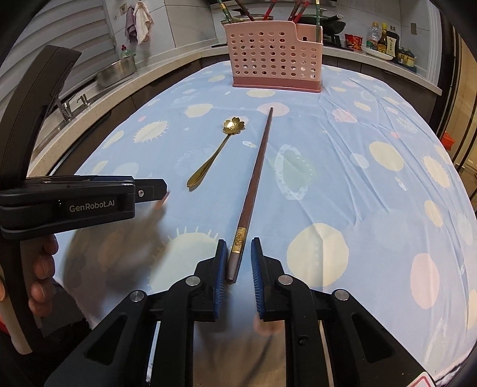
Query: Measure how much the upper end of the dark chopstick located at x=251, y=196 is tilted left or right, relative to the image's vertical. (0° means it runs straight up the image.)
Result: right by 14 degrees
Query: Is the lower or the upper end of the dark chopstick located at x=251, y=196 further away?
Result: upper
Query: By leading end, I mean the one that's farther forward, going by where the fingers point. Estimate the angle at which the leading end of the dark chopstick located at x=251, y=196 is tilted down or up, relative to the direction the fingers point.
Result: up by 38 degrees
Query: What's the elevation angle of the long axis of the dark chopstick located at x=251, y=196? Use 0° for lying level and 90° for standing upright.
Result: 1 degree
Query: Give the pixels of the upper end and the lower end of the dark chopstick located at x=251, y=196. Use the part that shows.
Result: x=271, y=108 and x=228, y=283
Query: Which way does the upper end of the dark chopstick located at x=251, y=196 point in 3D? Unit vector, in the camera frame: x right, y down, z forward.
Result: x=0.23, y=-0.76, z=0.61
